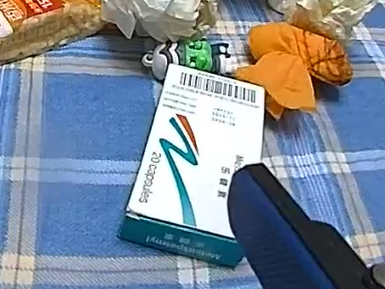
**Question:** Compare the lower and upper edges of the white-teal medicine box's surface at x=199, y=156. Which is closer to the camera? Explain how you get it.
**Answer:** Normal (right, down, forward): (0.25, -0.64, -0.72)
Result: the lower edge

